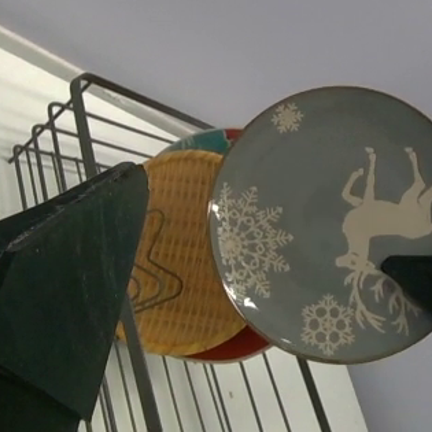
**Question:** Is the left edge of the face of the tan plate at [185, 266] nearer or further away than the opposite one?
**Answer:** Further away

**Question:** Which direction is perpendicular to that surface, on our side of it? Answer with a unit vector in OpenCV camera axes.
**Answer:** x=-0.25, y=-0.17, z=-0.95

